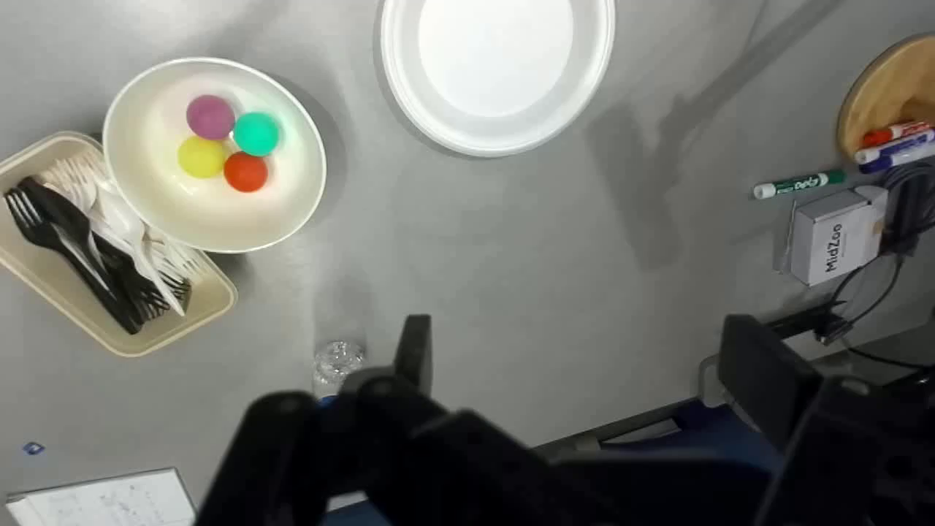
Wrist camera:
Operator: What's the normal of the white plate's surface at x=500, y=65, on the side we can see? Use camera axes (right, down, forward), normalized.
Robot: (0.20, 0.50, -0.84)
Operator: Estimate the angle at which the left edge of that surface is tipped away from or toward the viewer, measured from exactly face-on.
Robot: 15° toward
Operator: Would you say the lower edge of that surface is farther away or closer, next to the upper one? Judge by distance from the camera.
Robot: Farther away
